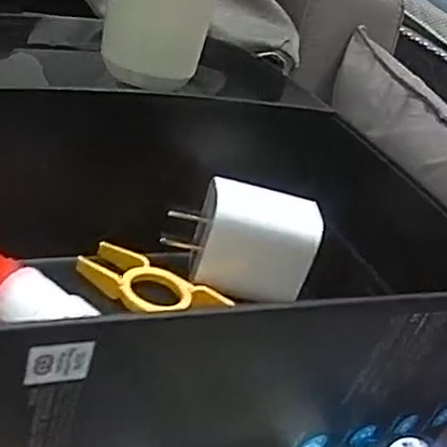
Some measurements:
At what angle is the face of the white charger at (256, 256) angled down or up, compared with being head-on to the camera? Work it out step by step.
Normal (right, down, forward): (0.10, 0.51, -0.85)
Result: Down by 34 deg

